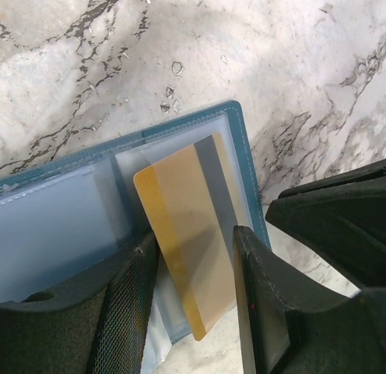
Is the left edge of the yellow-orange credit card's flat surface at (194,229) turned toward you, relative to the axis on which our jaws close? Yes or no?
Yes
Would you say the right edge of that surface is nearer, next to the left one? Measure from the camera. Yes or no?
No
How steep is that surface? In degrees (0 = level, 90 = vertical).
8°
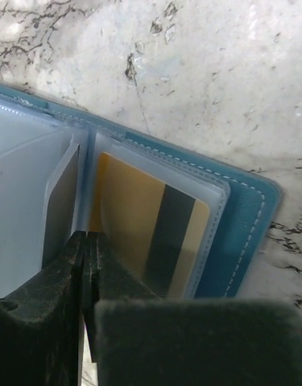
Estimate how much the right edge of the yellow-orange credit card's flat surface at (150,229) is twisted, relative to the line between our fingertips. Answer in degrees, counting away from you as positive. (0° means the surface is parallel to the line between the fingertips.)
-43
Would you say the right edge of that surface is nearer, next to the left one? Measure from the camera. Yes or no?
Yes
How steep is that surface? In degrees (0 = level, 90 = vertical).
2°
